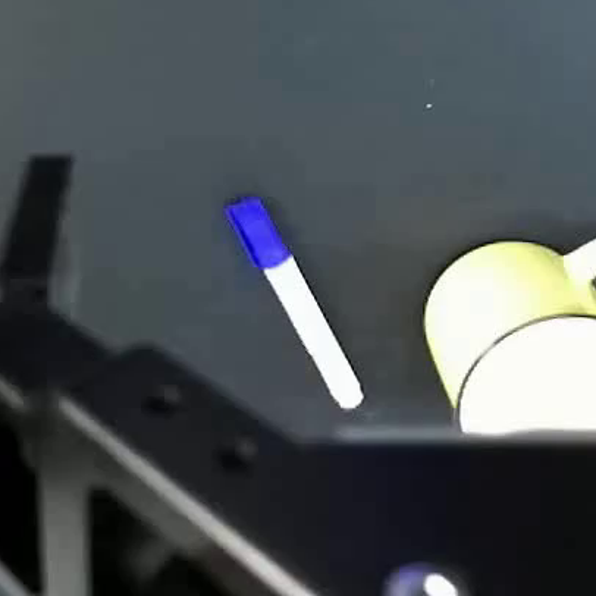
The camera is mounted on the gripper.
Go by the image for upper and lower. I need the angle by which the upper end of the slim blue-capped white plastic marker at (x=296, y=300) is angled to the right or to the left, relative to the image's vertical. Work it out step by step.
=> Ends: upper (x=239, y=198); lower (x=357, y=406)
Result: 30 deg to the left.
